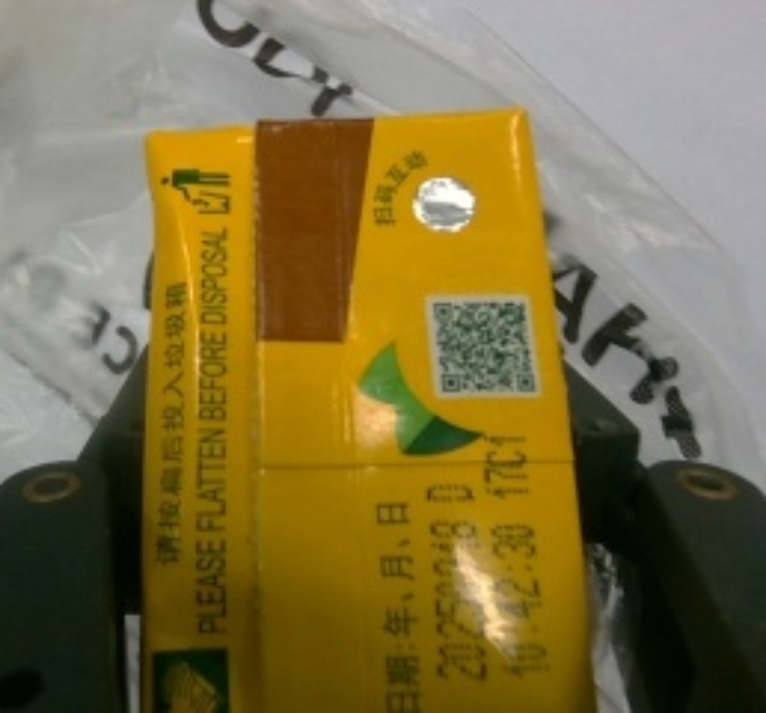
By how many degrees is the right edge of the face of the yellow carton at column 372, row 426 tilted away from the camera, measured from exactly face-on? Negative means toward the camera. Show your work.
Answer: Normal (right, down, forward): (0.09, -0.23, -0.97)
Result: 4
